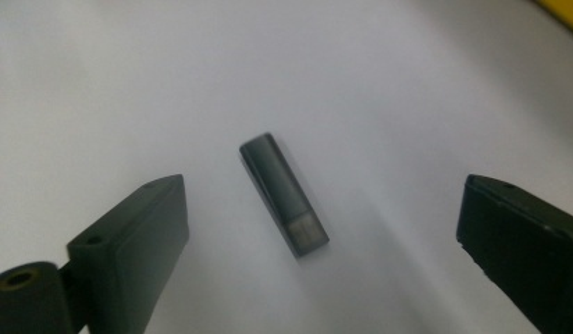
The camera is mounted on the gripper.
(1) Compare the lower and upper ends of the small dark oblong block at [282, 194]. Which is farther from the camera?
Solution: Upper.
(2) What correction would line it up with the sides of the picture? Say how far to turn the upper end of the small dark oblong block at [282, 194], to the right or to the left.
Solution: Turn it 29° right.
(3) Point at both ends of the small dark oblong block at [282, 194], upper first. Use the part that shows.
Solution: [252, 139] and [313, 250]
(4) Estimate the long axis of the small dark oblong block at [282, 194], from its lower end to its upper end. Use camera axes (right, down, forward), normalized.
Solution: x=-0.47, y=-0.82, z=0.31
